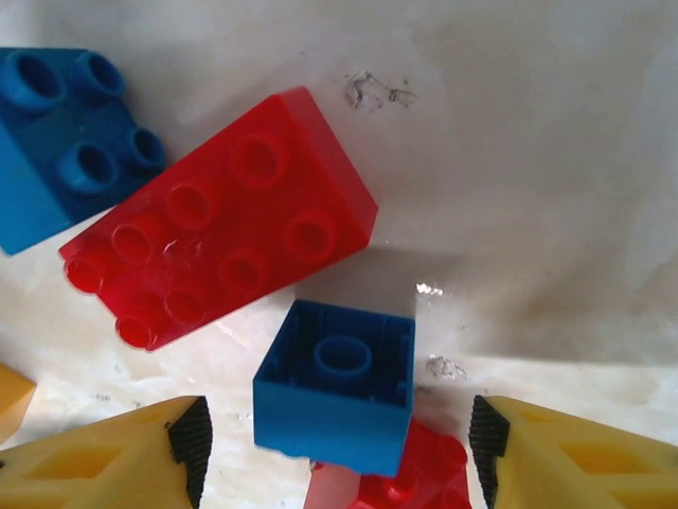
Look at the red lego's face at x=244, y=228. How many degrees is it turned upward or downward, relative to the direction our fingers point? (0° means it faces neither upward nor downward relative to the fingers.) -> Down by 1 degree
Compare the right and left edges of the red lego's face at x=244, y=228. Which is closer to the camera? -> Right
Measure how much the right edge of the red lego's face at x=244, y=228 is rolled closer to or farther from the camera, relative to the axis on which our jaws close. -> Closer by 10 degrees
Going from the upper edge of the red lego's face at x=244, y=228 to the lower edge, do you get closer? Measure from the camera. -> No
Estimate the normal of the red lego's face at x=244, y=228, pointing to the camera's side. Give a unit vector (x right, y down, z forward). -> [-0.18, 0.43, -0.89]
